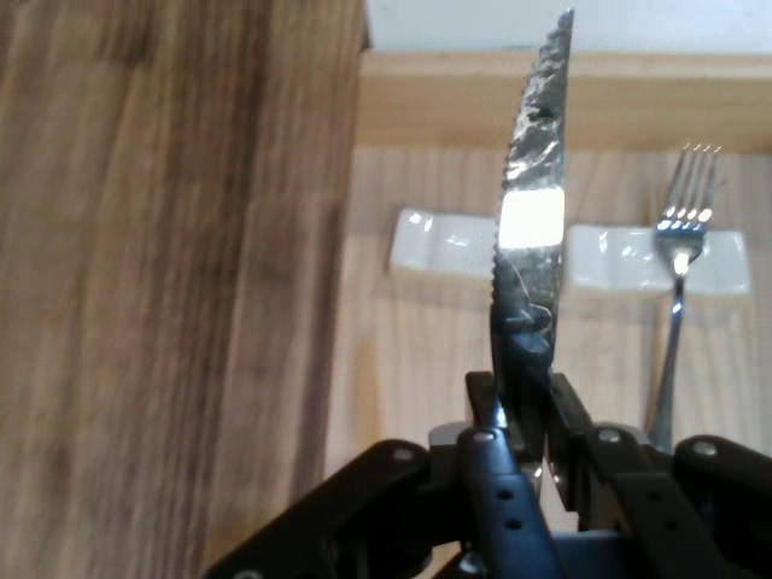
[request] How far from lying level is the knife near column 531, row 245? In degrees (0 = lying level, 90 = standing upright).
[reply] 23°
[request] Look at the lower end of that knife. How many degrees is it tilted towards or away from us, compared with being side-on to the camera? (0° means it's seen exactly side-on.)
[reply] 4° away from us
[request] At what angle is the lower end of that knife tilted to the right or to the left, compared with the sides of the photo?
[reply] 4° to the left
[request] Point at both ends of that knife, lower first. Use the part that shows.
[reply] column 515, row 469 and column 549, row 10
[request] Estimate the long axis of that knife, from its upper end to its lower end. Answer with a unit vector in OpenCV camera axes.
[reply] (-0.05, 0.99, 0.14)
